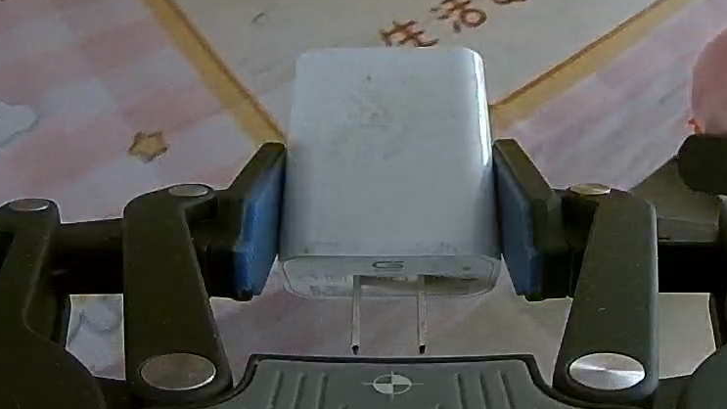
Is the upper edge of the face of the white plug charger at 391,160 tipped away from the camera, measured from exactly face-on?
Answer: yes
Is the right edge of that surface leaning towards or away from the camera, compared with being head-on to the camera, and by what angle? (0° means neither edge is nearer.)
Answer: 2° towards the camera
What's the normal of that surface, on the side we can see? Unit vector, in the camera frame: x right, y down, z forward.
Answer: x=-0.06, y=-0.42, z=-0.91
